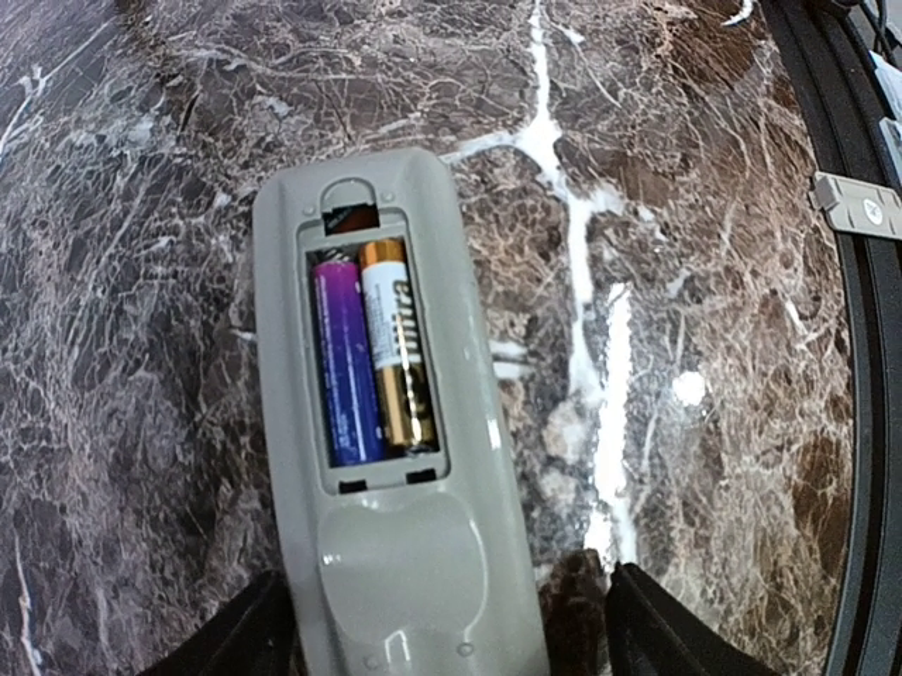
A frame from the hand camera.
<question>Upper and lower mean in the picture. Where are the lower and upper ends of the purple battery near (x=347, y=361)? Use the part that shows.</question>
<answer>(x=362, y=463) and (x=334, y=259)</answer>
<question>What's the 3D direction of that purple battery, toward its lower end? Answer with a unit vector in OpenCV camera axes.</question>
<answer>x=0.19, y=0.94, z=-0.28</answer>
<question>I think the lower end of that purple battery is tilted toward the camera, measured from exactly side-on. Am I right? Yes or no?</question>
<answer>Yes</answer>
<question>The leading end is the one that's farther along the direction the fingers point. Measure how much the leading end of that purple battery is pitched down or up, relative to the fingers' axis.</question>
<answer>Up by 50°</answer>
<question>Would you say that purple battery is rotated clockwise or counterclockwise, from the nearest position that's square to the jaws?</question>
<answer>Counterclockwise</answer>
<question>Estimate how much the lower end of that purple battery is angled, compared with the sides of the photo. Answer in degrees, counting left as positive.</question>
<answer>-8</answer>
